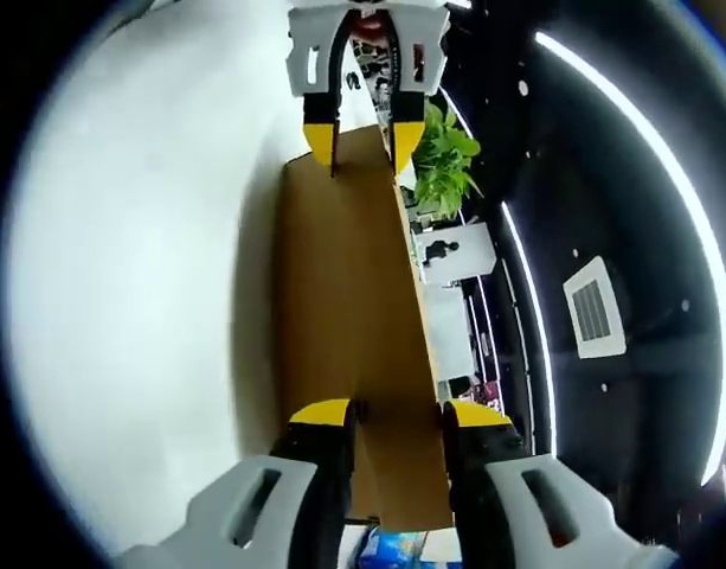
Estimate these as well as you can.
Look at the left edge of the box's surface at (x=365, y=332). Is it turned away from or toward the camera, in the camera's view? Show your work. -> Normal (right, down, forward): (-0.39, -0.31, -0.87)
Result: away
